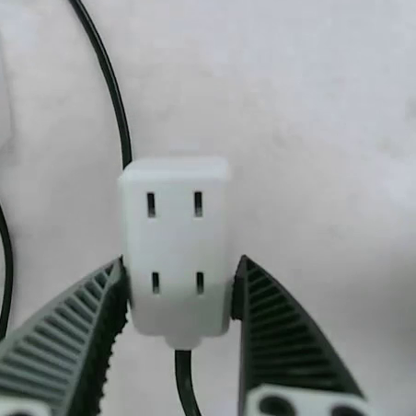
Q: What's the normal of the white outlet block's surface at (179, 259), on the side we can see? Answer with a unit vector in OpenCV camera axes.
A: [0.03, 0.43, -0.90]
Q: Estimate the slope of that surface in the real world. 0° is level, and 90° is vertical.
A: 10°.
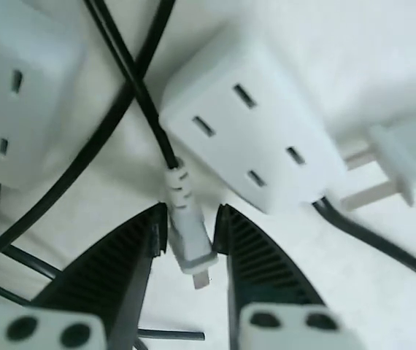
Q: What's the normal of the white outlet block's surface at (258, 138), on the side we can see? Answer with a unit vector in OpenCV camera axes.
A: [-0.05, 0.70, -0.71]
